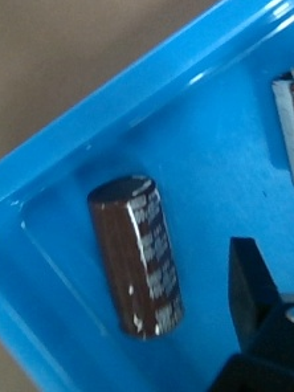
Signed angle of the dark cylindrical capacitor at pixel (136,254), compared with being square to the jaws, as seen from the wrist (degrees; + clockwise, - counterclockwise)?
-10

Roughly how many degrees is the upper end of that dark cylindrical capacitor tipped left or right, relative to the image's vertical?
12 degrees left.

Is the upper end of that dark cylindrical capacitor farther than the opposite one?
No.

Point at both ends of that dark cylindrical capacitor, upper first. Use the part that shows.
(120,178) and (154,336)

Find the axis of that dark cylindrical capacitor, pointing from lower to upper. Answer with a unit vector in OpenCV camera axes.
x=-0.19, y=-0.91, z=-0.37

